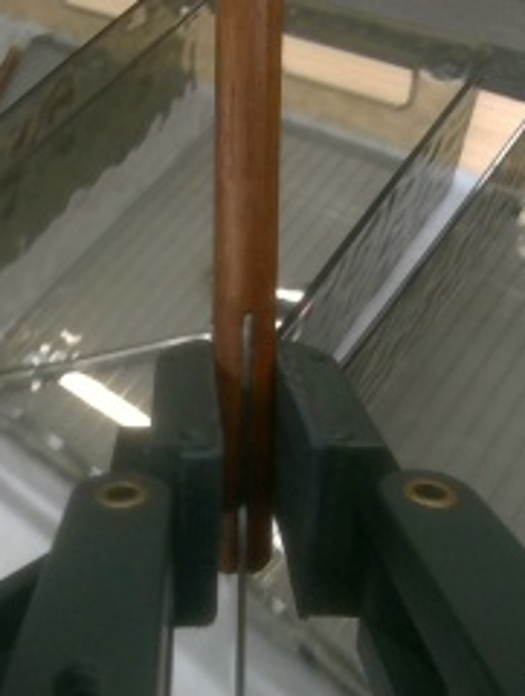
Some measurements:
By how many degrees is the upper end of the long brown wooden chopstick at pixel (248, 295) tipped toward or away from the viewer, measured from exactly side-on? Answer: Toward the viewer by 5 degrees
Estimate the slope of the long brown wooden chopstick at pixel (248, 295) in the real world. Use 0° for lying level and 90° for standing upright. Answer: 41 degrees
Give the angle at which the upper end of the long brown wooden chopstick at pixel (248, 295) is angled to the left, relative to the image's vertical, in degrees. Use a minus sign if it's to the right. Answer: -1
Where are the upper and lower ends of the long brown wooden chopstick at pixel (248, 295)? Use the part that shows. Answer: (252, 0) and (244, 570)
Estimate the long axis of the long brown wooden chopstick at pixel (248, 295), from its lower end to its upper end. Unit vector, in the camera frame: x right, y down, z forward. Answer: [0.02, -0.99, -0.15]
